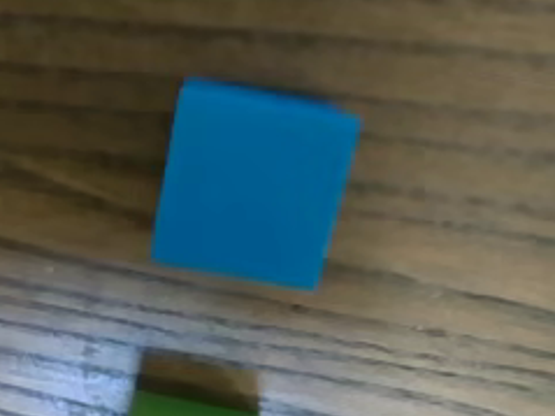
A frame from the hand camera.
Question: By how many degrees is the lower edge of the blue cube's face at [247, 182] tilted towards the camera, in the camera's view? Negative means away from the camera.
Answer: -8

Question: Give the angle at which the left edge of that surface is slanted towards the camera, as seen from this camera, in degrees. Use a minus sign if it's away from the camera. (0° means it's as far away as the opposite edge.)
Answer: 4

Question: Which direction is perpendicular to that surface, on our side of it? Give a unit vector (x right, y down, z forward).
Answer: x=0.11, y=0.17, z=-0.98

